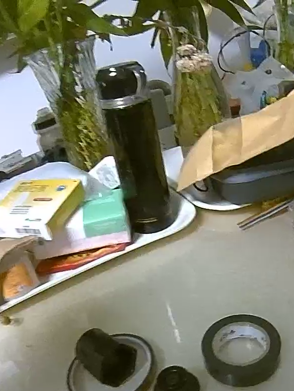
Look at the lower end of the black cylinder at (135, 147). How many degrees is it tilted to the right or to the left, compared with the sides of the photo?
right by 12 degrees
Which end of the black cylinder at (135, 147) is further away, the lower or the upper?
lower
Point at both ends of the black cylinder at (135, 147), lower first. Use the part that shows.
(153, 232) and (117, 64)
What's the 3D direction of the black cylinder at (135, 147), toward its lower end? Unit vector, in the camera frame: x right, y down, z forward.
[0.19, 0.89, 0.42]
